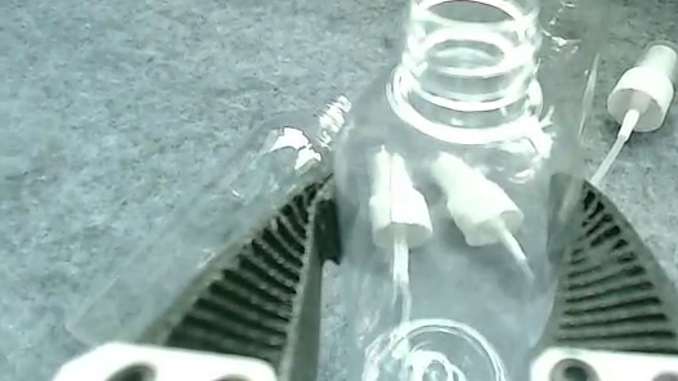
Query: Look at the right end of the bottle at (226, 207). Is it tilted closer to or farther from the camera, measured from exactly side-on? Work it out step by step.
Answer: Ends: right (342, 95); left (84, 345)
Axis, left to right (right, down, forward): [0.63, -0.70, 0.33]
Result: farther from the camera
